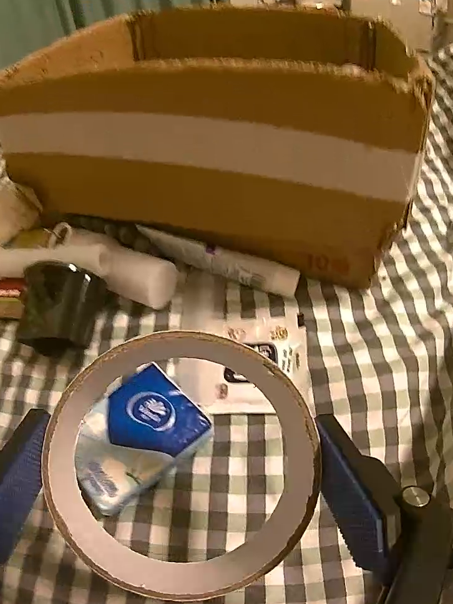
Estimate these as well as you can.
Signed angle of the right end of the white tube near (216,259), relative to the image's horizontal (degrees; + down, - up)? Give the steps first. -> Ends: right (296,287); left (135,234)
Result: 18
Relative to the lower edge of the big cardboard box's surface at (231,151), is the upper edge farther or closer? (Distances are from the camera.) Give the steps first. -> Normal (right, down, forward): x=-0.24, y=0.74, z=-0.63
Result: closer
